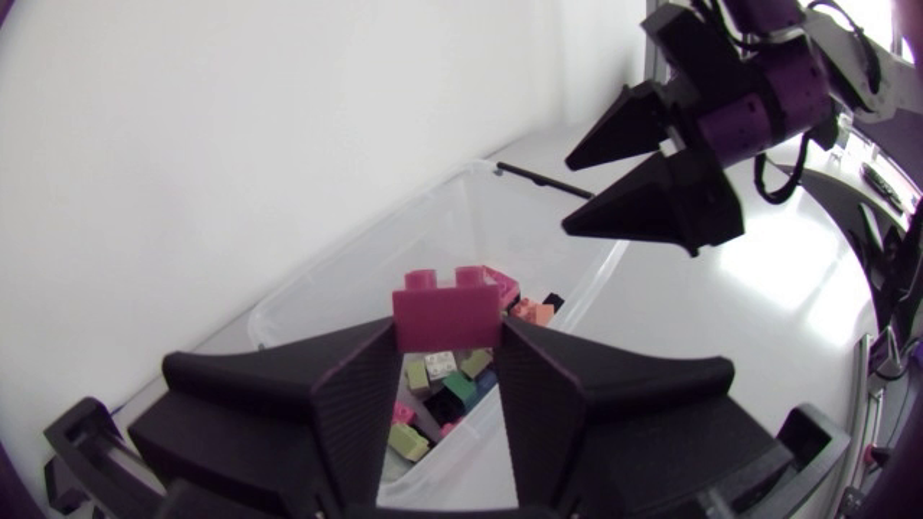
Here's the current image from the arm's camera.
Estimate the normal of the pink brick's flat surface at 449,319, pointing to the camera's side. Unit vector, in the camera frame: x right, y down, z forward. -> [0.06, 0.04, -1.00]
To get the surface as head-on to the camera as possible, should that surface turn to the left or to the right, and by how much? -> Turn it 1 degree to the left.
